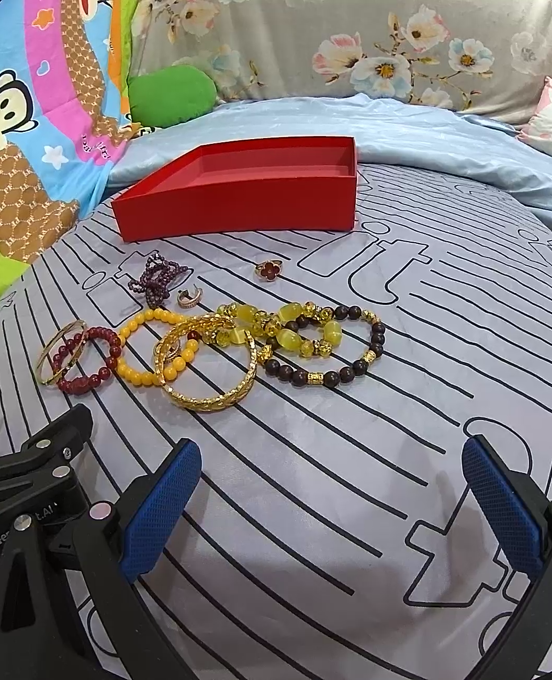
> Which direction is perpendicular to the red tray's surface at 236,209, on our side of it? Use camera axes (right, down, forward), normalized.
(-0.11, 0.71, -0.69)
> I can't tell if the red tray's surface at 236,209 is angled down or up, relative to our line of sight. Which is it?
down
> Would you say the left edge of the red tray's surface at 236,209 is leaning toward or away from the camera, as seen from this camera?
away from the camera
